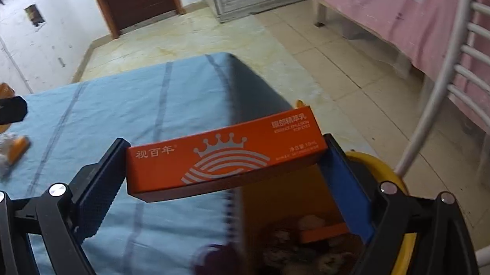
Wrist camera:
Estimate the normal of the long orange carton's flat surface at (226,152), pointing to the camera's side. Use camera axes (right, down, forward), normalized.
[-0.03, -0.37, -0.93]

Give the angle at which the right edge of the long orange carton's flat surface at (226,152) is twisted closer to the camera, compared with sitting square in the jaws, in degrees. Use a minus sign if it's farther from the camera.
7

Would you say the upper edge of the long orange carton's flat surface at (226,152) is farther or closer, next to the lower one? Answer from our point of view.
farther

